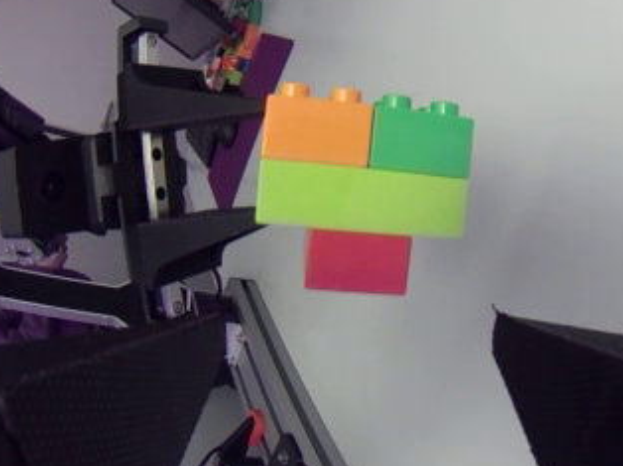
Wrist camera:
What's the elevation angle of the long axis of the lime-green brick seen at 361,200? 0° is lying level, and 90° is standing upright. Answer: 65°
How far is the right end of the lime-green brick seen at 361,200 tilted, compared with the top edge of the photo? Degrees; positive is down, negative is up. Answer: 5
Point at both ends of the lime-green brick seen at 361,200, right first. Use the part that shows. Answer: 464,209 and 257,192
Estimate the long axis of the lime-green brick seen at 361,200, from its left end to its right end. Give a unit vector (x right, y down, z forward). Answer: [1.00, 0.07, 0.06]
